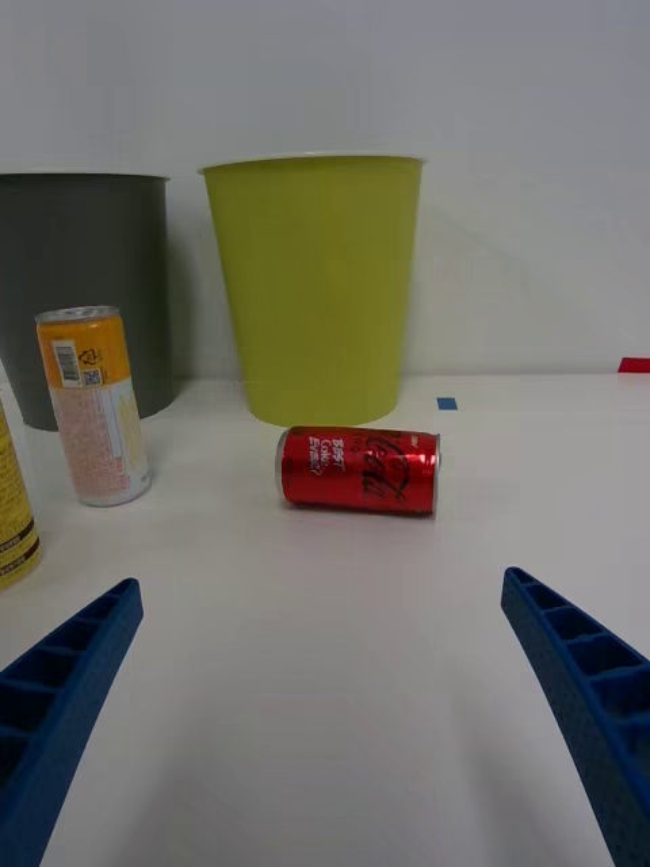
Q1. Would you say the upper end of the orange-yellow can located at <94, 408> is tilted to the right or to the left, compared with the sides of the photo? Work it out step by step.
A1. Ends: upper <71, 308>; lower <117, 504>
Result: Left

